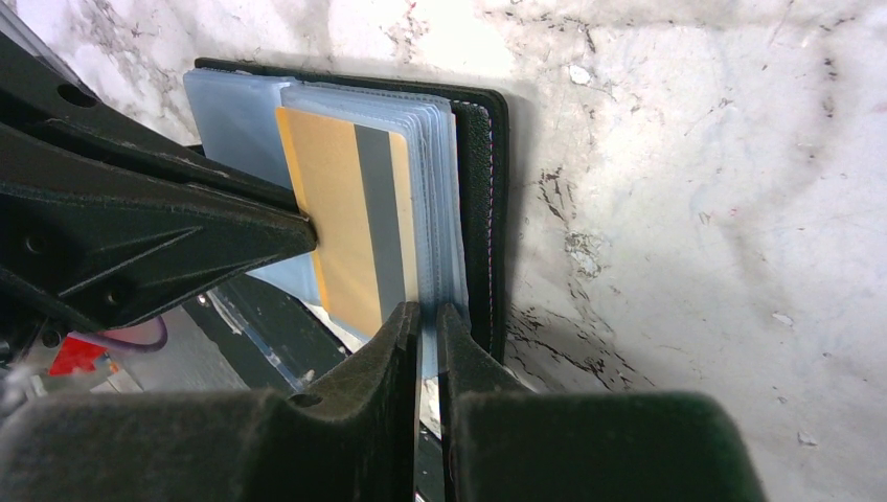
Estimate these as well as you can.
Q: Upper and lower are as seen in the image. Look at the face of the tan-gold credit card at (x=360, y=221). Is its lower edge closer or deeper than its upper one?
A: deeper
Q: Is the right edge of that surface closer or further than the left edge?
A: closer
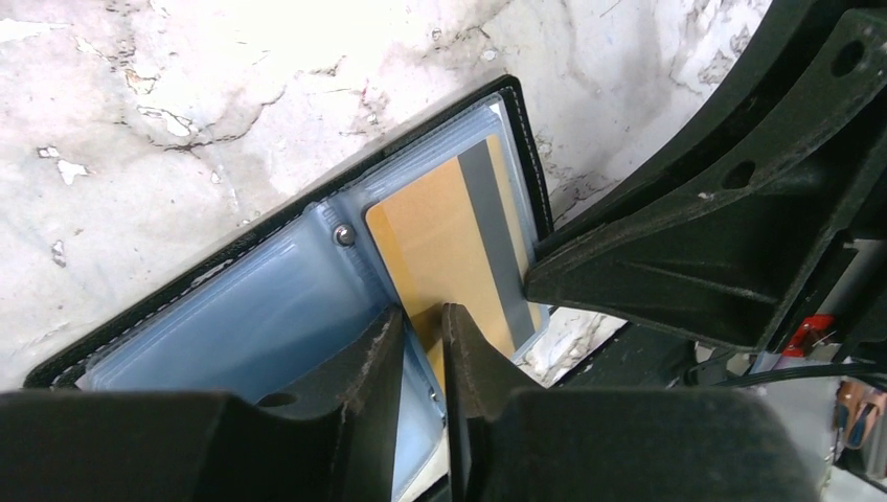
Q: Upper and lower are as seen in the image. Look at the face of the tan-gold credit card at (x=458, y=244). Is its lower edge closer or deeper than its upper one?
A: deeper
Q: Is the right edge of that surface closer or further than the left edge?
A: further
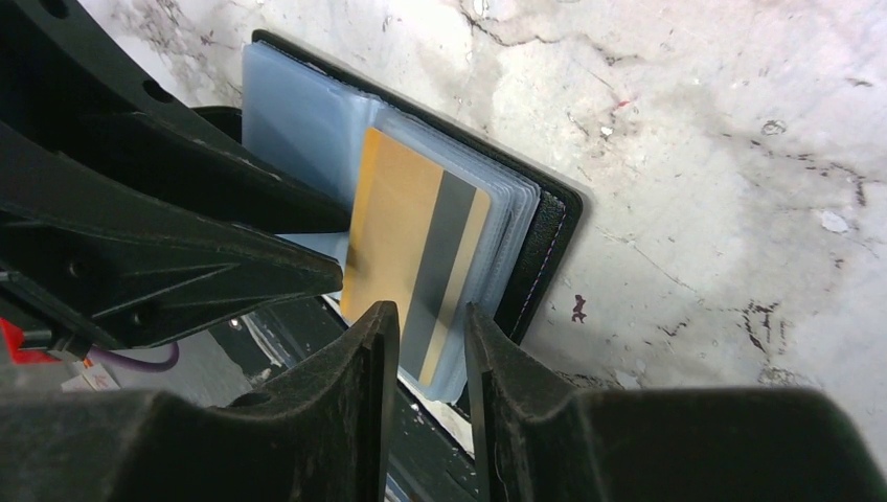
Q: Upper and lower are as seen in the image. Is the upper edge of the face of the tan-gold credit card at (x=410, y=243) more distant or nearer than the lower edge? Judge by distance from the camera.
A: nearer
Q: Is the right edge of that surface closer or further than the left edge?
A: closer
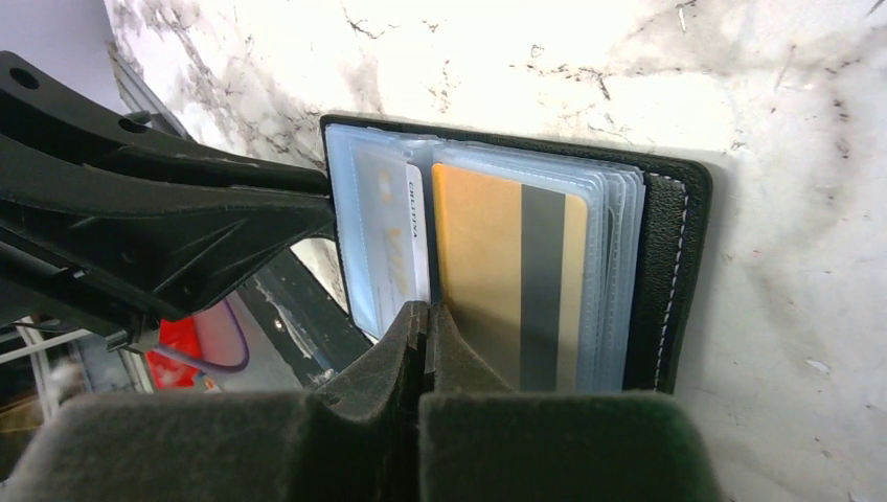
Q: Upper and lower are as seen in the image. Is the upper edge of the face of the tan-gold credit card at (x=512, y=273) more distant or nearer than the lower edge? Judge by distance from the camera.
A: nearer
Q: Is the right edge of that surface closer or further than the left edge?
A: closer
